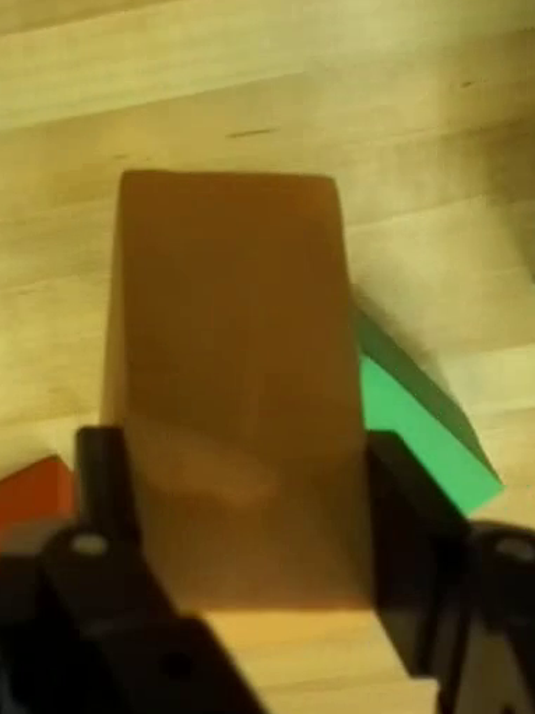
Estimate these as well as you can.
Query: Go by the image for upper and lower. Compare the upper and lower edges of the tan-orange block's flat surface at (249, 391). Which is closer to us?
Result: The lower edge
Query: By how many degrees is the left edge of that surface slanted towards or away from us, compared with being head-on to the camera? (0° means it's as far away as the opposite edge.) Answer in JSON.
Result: {"direction": "towards", "degrees": 12}
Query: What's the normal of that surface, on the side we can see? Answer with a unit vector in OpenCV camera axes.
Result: [0.21, -0.36, -0.91]
